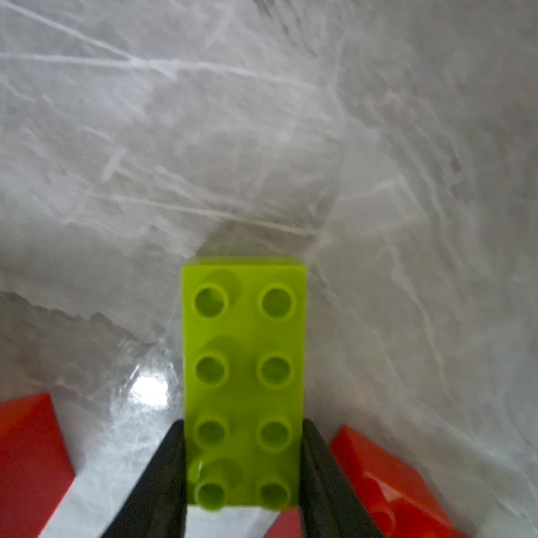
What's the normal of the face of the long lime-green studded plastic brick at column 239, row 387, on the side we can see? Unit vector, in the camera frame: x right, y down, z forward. [0.08, 0.11, -0.99]
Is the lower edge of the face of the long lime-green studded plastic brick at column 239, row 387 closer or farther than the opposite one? Farther
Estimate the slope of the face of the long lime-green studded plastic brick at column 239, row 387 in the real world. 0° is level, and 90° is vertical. 4°
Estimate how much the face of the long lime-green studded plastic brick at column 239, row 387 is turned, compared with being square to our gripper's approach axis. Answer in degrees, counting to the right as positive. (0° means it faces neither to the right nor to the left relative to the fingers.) 0
